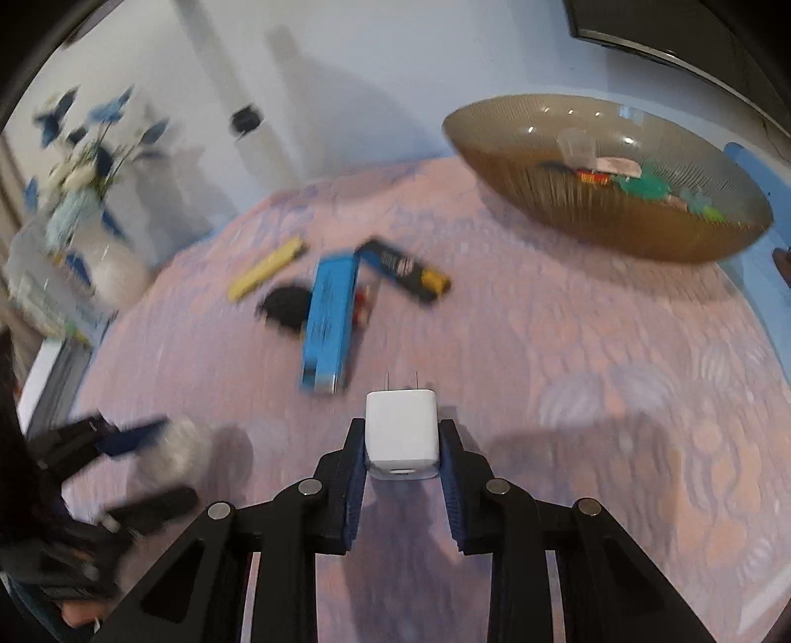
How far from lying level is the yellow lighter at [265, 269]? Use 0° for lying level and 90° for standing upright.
3 deg
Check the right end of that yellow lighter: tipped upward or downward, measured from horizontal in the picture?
Up
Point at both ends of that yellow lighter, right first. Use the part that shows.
[304, 241] and [228, 298]
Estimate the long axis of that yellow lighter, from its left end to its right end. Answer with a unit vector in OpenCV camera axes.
[0.82, -0.57, 0.11]
